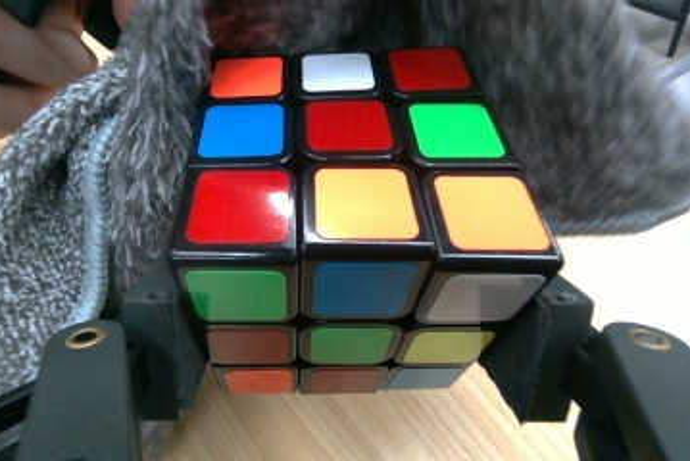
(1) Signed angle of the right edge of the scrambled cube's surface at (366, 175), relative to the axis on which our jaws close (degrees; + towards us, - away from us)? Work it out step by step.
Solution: Normal (right, down, forward): x=0.08, y=-0.56, z=-0.82
Line between the fingertips: x=0.99, y=0.01, z=0.11
Result: 1
